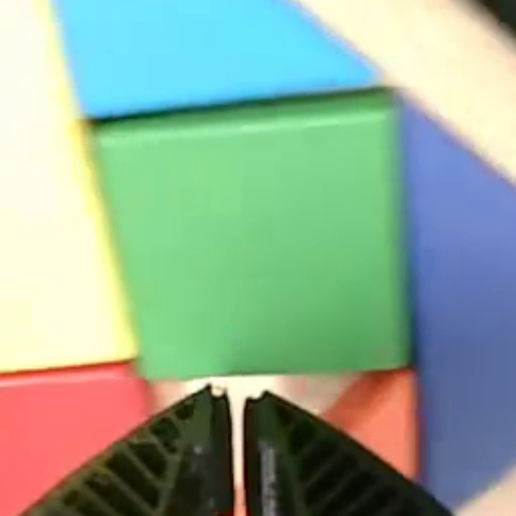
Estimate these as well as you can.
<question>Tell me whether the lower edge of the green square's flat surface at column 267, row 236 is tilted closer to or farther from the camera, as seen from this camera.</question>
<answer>Farther</answer>
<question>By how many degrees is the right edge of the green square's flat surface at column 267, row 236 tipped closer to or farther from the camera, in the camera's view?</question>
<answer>5° closer</answer>
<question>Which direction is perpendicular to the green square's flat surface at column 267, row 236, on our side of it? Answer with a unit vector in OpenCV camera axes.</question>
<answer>x=-0.09, y=0.45, z=-0.89</answer>
